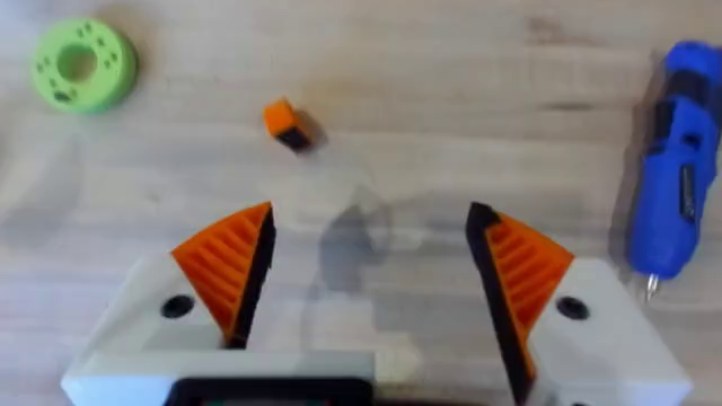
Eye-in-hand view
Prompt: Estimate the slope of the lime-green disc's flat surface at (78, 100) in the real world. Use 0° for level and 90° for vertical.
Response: 1 degree

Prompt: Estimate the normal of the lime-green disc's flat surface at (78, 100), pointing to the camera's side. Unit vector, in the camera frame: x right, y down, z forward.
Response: x=-0.05, y=-0.06, z=-1.00

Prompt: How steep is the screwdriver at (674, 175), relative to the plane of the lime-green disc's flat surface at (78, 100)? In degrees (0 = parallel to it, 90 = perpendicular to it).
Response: 1 degree

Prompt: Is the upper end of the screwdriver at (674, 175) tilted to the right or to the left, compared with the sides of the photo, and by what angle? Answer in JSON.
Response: {"direction": "right", "degrees": 10}

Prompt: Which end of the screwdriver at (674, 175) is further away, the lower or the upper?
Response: upper

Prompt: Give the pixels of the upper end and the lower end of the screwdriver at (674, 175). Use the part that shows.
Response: (697, 41) and (653, 300)

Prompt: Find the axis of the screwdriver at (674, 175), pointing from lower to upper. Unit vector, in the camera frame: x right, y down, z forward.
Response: x=0.23, y=-0.97, z=0.07

